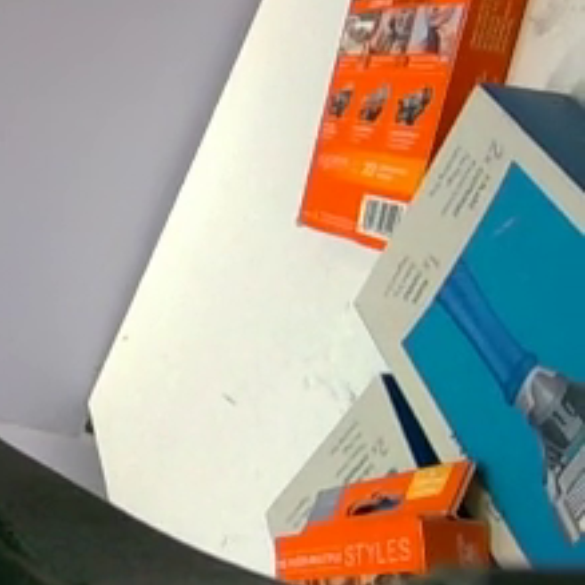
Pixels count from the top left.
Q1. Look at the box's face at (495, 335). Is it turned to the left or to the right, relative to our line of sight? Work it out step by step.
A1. Normal (right, down, forward): x=-0.89, y=-0.14, z=-0.43
Result: left

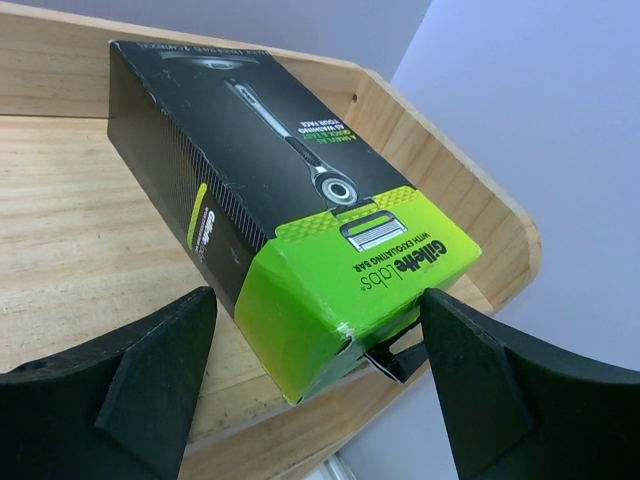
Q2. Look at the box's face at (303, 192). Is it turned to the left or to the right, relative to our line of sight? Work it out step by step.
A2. Normal (right, down, forward): x=0.32, y=-0.64, z=-0.70
Result: right

